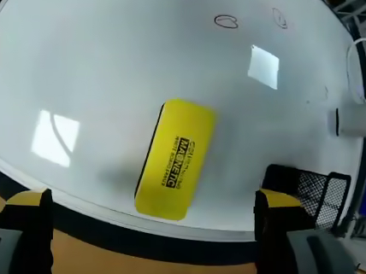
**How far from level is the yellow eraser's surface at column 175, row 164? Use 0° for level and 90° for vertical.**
1 degree

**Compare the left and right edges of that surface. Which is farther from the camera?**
the right edge

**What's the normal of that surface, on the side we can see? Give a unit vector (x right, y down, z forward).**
(0.24, 0.03, -0.97)

